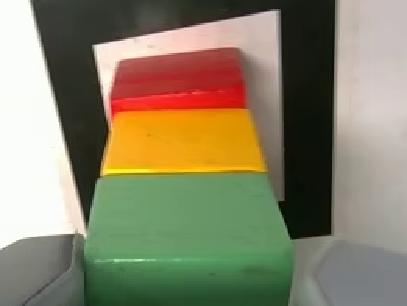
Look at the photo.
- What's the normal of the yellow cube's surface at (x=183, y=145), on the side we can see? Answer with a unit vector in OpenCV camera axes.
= [0.00, -0.93, -0.36]
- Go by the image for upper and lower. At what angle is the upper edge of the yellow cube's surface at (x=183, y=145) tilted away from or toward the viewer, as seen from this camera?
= away from the viewer by 70°
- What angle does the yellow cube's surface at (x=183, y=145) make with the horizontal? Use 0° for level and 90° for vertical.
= 87°
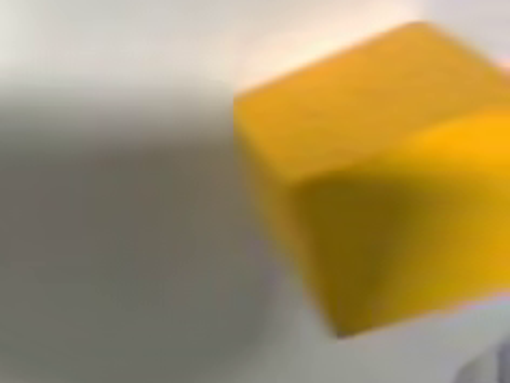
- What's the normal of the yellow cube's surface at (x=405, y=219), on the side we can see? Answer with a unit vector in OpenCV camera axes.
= [0.24, 0.44, -0.86]
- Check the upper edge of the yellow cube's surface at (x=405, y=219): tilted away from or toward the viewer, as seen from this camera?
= toward the viewer
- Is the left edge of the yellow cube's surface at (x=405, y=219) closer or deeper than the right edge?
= closer
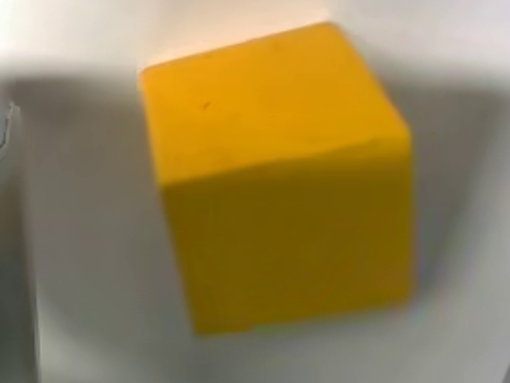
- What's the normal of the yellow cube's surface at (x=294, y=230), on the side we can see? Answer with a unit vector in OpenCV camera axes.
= [0.24, 0.53, -0.81]
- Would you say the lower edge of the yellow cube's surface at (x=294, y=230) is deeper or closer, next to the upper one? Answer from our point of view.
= deeper
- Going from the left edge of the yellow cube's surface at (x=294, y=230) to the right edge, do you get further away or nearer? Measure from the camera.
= further away
